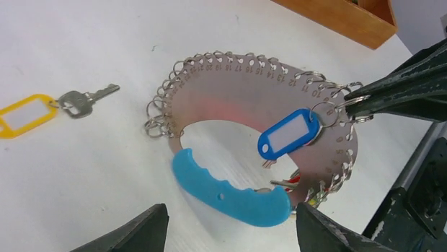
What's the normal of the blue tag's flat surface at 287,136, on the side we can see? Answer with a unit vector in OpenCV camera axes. [-0.54, 0.02, -0.84]
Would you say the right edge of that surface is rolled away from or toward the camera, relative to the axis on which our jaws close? toward the camera
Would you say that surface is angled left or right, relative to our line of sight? left
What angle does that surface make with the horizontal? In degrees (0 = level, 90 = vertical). 64°
